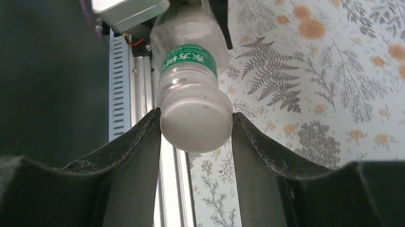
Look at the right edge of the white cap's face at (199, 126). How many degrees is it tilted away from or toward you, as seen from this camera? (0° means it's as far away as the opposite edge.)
Toward by 1°
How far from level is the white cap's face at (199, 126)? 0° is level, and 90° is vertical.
54°
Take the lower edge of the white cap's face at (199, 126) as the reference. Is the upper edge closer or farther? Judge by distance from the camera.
Closer
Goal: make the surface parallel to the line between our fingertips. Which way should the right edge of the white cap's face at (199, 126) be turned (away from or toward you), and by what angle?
0°
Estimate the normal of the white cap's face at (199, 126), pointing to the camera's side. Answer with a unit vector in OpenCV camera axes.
[0.00, 0.58, -0.82]
